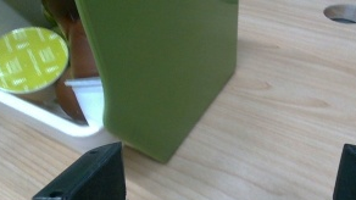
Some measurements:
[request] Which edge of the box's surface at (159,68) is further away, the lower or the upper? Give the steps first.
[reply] Normal (right, down, forward): x=0.84, y=0.27, z=-0.47
Result: The lower edge
